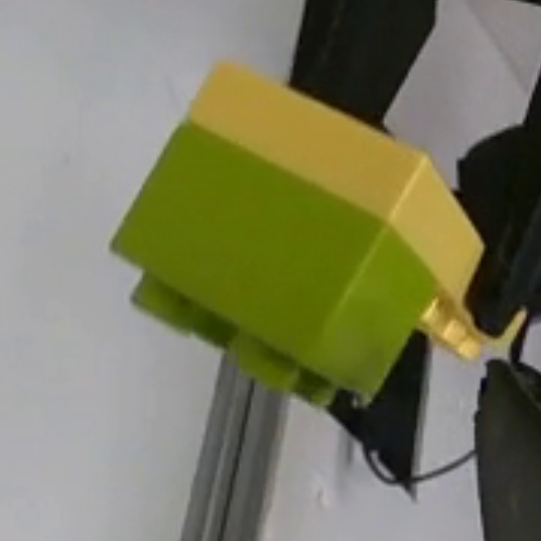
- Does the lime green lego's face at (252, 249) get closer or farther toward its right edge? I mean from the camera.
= Closer
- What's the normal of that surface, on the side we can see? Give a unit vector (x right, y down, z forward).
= [-0.33, -0.17, -0.93]
